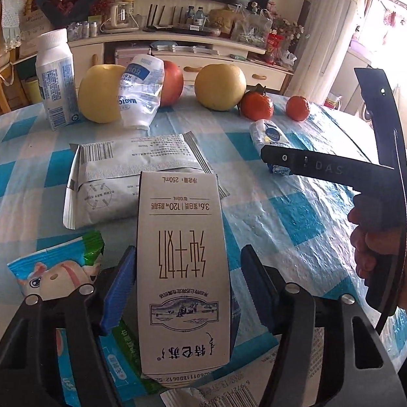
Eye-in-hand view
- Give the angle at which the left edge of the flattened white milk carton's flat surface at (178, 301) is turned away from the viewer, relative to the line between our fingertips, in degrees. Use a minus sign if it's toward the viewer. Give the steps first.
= Normal (right, down, forward): (0.17, -0.42, -0.89)
Line between the fingertips: (1.00, 0.01, 0.07)
Result: -6
